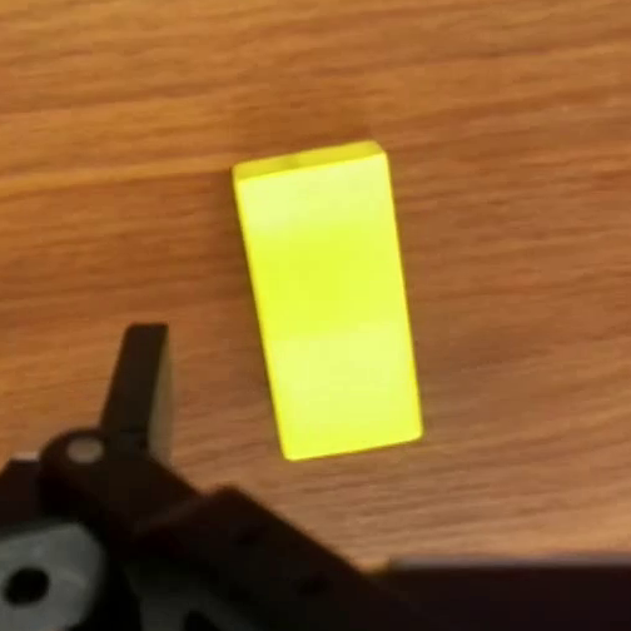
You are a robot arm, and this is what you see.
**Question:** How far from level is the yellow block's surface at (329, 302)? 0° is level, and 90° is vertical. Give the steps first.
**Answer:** Normal (right, down, forward): (0.05, 0.36, -0.93)
Up: (0.09, 0.32, -0.94)
Result: 3°

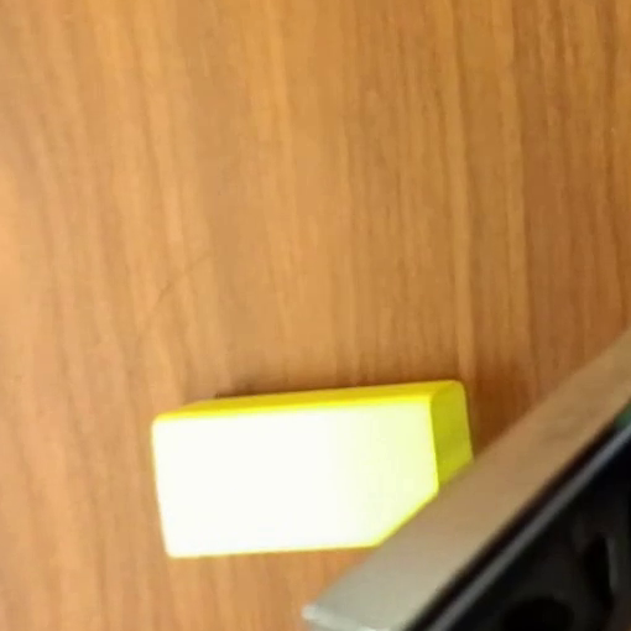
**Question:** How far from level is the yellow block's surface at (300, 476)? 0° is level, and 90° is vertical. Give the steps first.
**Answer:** Normal (right, down, forward): (-0.54, 0.13, -0.83)
Up: (-0.52, 0.17, -0.84)
Result: 2°

